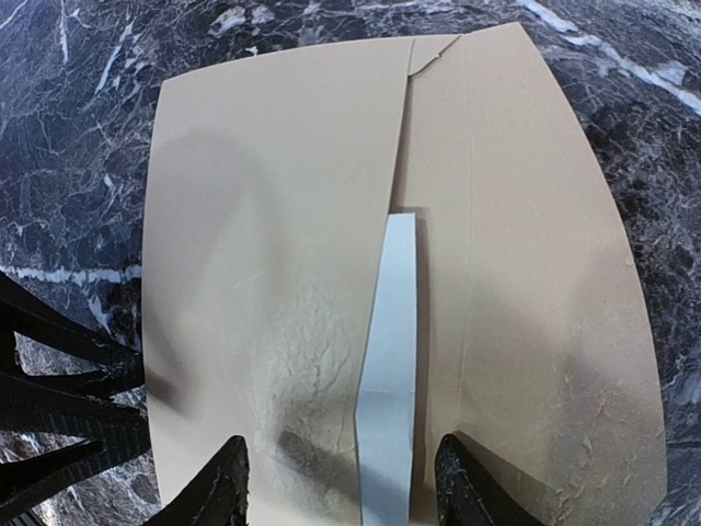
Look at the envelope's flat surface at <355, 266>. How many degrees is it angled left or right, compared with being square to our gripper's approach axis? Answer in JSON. {"direction": "left", "degrees": 19}
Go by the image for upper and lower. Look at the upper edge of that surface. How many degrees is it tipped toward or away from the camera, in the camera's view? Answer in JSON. {"direction": "away", "degrees": 1}
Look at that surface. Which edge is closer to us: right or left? The right edge
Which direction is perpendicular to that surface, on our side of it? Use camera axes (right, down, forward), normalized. x=-0.28, y=-0.03, z=-0.96
